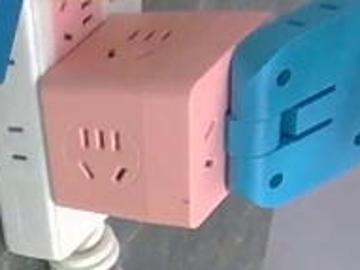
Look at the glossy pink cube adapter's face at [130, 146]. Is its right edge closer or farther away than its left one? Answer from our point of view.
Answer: Closer.
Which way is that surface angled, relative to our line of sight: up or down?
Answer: Down.
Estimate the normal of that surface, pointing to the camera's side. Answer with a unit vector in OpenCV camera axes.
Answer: [-0.43, 0.44, -0.79]
